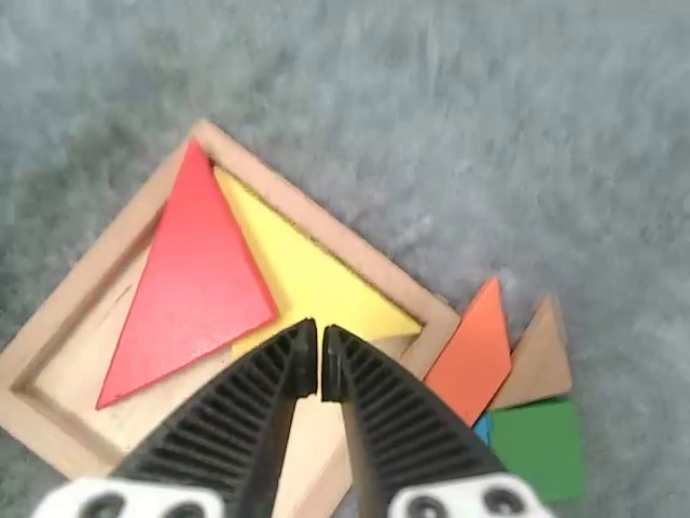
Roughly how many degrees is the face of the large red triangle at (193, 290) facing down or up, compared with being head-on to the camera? Up by 5°.
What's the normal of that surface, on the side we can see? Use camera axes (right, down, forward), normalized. x=0.00, y=-0.15, z=-0.99
